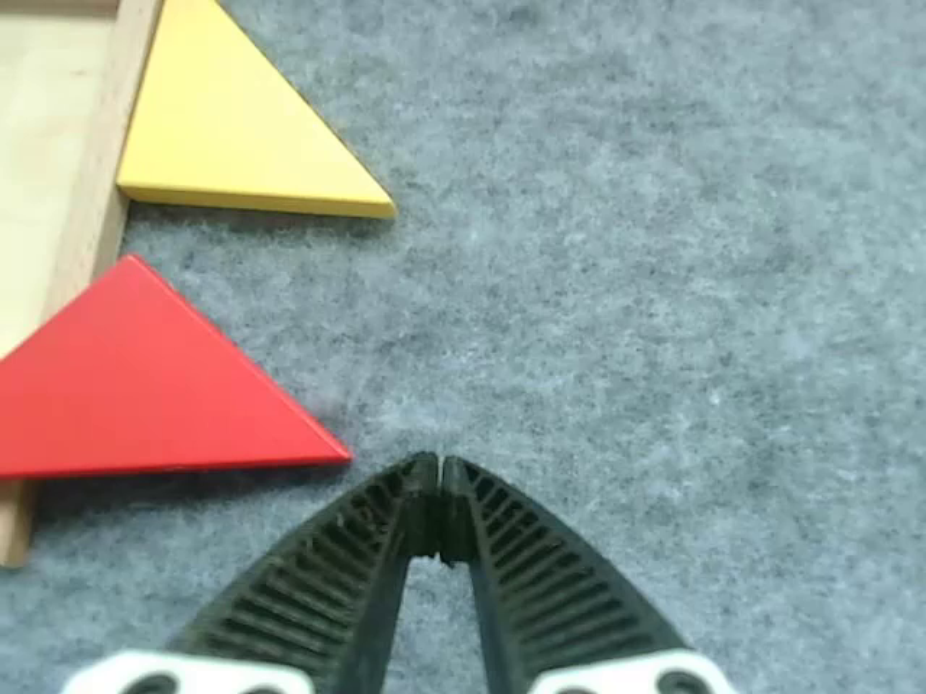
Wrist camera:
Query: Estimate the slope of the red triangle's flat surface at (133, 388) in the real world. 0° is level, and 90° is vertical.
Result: 5 degrees
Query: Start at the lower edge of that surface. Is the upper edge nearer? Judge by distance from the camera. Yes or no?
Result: no
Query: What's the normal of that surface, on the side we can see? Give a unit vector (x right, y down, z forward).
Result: (0.04, -0.25, -0.97)
